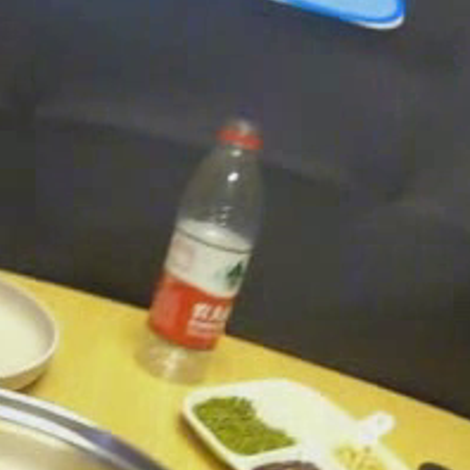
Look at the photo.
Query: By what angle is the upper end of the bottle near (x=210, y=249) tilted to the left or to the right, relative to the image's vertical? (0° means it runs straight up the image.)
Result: right by 17°
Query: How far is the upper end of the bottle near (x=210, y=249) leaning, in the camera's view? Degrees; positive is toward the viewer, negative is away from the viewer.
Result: 5
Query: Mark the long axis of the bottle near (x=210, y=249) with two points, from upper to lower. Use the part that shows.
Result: (x=243, y=119) and (x=166, y=378)
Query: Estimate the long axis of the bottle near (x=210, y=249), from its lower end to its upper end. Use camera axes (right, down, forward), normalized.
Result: (0.30, -0.95, -0.06)
